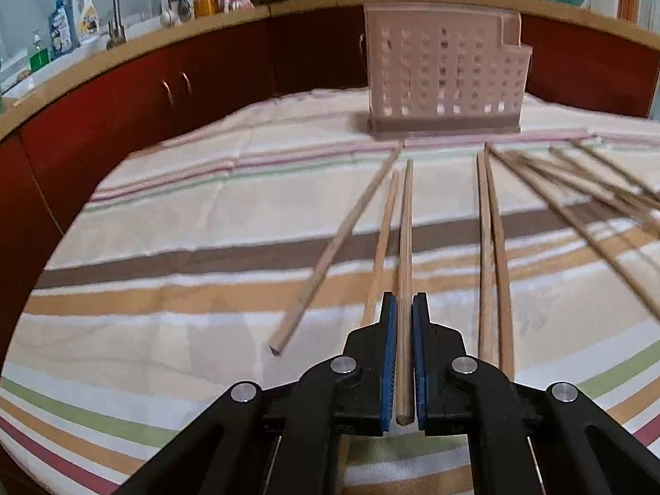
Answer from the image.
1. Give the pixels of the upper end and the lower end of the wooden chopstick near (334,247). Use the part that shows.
(400,144) and (273,353)
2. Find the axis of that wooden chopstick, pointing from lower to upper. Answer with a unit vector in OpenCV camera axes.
(0.42, -0.67, 0.61)
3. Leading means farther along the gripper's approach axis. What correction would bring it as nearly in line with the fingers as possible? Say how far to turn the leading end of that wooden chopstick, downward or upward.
Turn it down by 25°.
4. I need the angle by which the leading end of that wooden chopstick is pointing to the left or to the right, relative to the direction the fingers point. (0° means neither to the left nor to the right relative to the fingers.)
Right by 17°.
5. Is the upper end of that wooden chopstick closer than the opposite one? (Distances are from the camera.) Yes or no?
No.
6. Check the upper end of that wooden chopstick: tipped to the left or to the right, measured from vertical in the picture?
Right.
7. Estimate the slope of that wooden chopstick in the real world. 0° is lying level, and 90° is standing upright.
0°.
